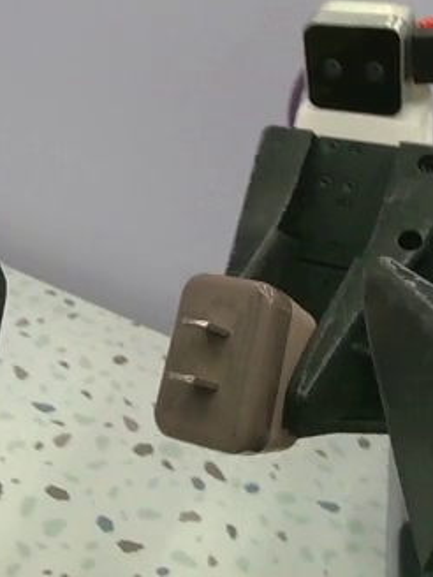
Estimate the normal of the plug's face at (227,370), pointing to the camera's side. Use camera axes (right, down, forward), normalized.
[-0.18, -0.13, -0.98]
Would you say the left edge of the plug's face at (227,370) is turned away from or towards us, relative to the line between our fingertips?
away
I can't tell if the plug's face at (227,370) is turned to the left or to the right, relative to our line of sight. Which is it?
left
